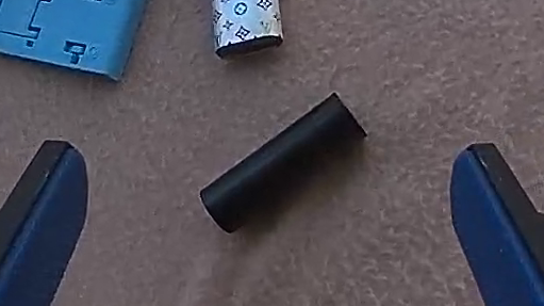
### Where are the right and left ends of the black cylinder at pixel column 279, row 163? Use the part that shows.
column 348, row 107 and column 209, row 216

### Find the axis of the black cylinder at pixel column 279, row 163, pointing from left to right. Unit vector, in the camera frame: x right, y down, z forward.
[0.78, -0.62, -0.11]

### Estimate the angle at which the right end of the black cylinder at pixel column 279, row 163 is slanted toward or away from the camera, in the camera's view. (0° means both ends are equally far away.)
toward by 7 degrees

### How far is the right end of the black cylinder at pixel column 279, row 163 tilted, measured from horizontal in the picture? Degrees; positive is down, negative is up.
-38

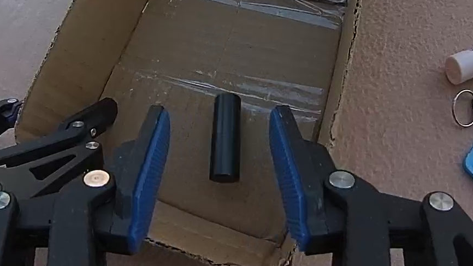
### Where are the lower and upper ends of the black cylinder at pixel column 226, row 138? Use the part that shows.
column 225, row 182 and column 227, row 93

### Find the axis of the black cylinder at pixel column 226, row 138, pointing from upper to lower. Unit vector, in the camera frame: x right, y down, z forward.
[-0.01, 0.92, -0.39]

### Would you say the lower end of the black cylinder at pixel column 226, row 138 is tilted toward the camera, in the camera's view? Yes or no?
yes

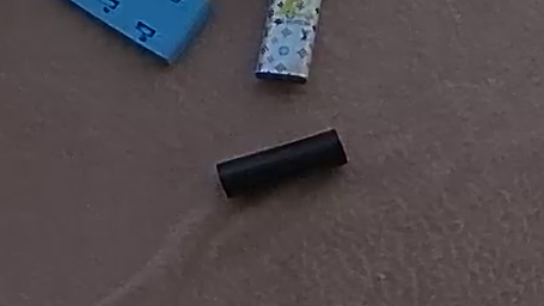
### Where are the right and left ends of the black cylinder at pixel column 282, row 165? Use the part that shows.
column 343, row 144 and column 219, row 183

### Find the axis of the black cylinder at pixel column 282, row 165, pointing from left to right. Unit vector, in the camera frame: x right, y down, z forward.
[0.94, -0.33, -0.02]

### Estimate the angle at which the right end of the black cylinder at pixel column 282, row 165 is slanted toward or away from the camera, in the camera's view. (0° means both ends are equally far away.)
toward by 1 degree

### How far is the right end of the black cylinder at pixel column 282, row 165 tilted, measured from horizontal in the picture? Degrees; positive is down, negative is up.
-17

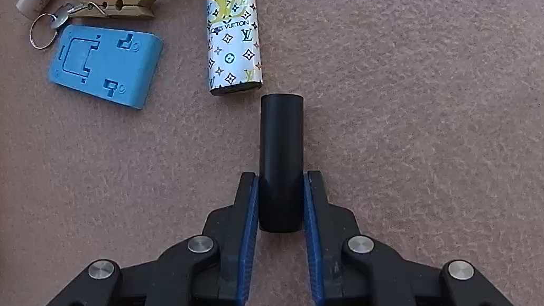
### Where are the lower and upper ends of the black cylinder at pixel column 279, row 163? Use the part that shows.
column 280, row 232 and column 278, row 93

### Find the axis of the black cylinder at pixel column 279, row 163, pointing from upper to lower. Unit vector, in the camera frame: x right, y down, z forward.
[0.01, 1.00, -0.01]

